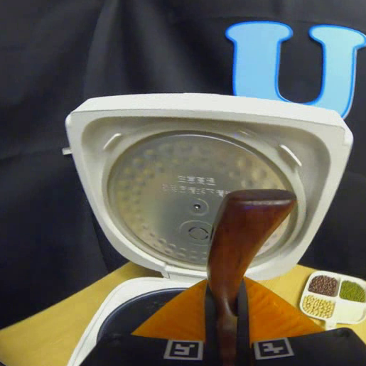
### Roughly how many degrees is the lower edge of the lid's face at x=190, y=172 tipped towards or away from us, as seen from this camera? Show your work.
Normal (right, down, forward): [-0.21, 0.56, -0.80]
Result: Away from us by 31°.

